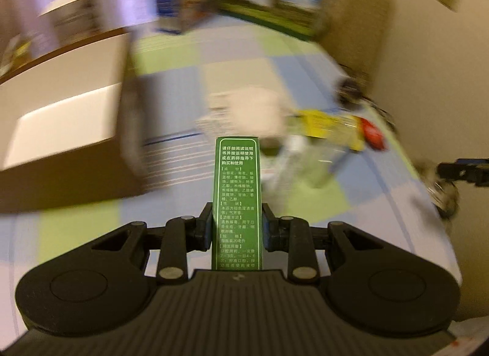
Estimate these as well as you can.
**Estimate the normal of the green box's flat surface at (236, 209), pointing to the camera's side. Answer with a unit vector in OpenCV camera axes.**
[0.04, -0.43, -0.90]

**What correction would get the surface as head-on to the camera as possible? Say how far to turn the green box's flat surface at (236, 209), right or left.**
0 degrees.

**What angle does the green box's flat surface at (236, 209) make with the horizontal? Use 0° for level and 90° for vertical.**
3 degrees.

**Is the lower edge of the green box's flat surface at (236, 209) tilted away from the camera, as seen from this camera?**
No.

